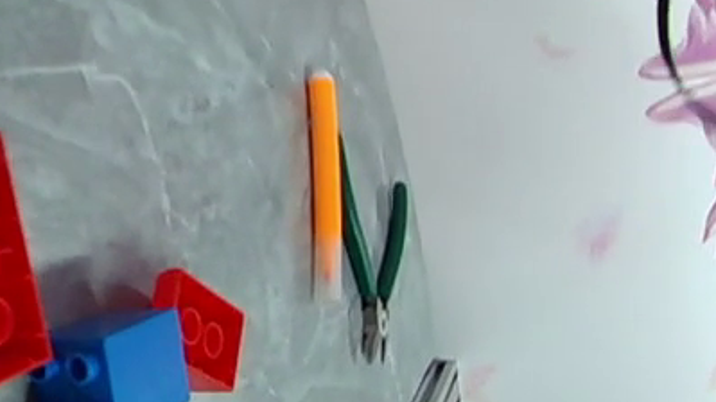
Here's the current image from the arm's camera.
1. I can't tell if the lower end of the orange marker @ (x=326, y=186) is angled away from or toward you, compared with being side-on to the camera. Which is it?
Toward
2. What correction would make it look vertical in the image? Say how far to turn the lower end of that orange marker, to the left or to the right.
Turn it 2 degrees left
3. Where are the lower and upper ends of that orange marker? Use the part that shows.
(x=328, y=299) and (x=320, y=72)
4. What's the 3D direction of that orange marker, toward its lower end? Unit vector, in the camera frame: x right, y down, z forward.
x=0.04, y=0.97, z=-0.23
